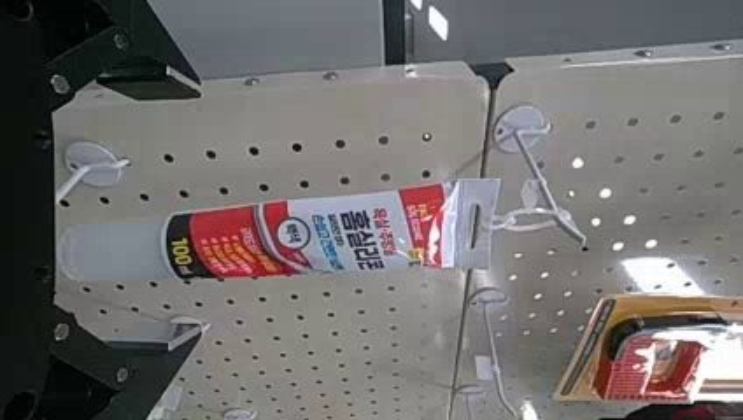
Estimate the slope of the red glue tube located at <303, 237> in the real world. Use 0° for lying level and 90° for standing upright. 1 degree
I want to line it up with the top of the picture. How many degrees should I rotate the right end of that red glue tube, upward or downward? turn it downward by 5 degrees
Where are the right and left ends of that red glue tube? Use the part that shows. <502, 219> and <60, 259>
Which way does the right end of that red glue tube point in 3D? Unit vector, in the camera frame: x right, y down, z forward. (1.00, -0.09, 0.01)
